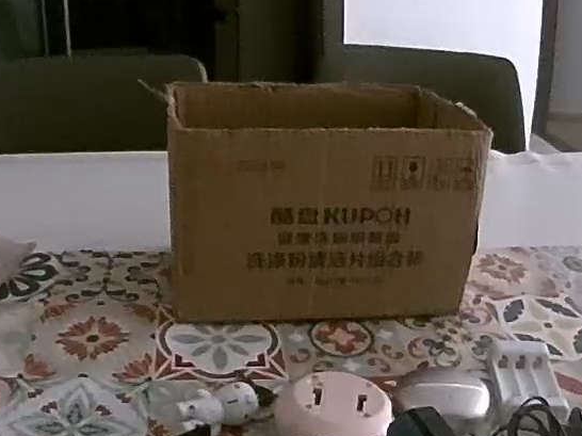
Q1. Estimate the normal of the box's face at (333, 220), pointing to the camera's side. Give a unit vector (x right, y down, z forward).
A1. [0.15, 0.43, -0.89]

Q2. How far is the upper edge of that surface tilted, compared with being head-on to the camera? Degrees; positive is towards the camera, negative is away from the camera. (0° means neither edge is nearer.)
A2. 27

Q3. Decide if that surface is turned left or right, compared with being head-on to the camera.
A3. right

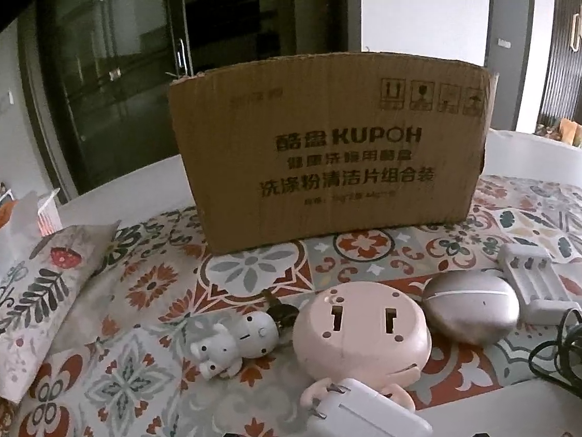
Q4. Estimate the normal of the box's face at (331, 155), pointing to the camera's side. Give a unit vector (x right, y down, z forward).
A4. [0.08, 0.51, -0.85]

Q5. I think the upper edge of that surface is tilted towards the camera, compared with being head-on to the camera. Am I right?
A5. yes

